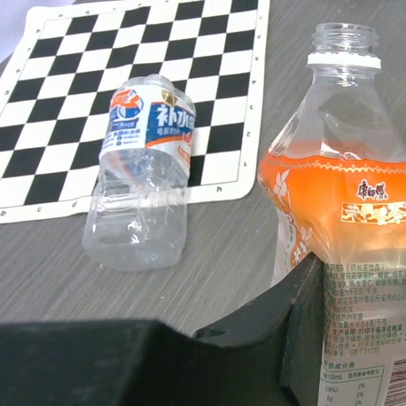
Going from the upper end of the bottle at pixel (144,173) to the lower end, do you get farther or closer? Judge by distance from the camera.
Closer.
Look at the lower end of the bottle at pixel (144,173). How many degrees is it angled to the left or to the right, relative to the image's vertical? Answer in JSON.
{"direction": "left", "degrees": 7}
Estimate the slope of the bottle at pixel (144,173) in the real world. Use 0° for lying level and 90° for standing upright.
5°.
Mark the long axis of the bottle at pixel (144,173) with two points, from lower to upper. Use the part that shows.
(132,271) and (156,74)
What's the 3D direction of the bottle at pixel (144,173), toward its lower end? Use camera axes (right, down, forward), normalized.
(-0.05, 0.90, -0.42)
